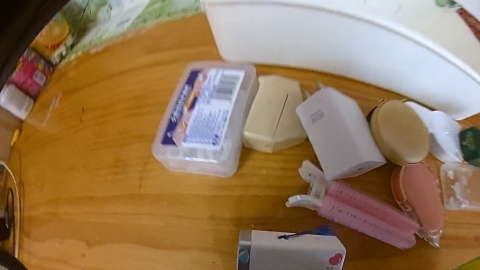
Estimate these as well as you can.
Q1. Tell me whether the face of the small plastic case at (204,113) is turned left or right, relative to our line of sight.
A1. left

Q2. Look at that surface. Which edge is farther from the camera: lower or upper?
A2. upper

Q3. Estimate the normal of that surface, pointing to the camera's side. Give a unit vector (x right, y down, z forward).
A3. [-0.10, -0.41, -0.91]

